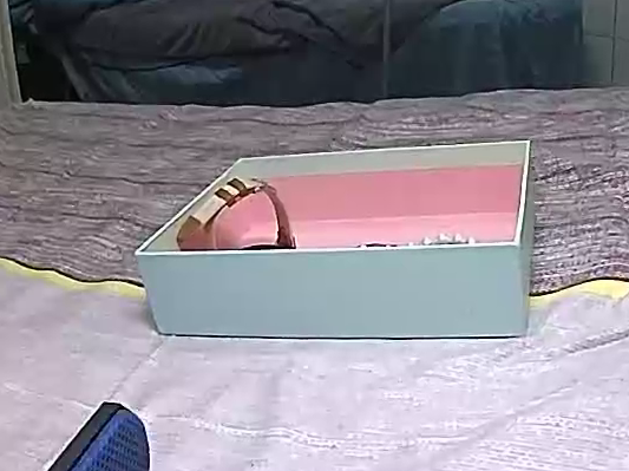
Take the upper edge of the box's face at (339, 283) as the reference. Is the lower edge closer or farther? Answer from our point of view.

farther

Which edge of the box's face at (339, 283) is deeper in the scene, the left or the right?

left

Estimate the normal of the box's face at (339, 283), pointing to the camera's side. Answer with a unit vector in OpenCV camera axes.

x=-0.29, y=0.42, z=-0.86

